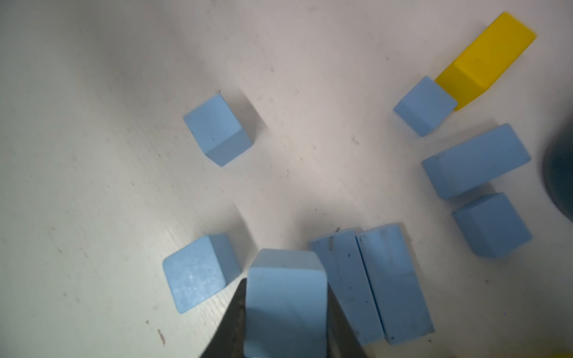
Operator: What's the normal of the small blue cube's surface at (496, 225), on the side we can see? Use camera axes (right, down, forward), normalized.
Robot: x=-0.08, y=-0.21, z=-0.97
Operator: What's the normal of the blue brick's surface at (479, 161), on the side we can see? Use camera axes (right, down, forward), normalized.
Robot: x=-0.02, y=-0.18, z=-0.98
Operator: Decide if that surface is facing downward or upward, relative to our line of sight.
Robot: up
